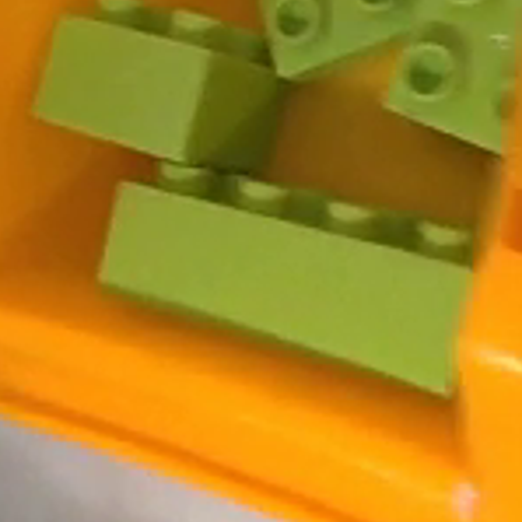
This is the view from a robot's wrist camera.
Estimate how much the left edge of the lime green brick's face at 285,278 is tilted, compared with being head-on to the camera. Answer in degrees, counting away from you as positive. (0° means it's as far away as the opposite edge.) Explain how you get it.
Normal (right, down, forward): [-0.47, -0.05, -0.88]
Result: 27
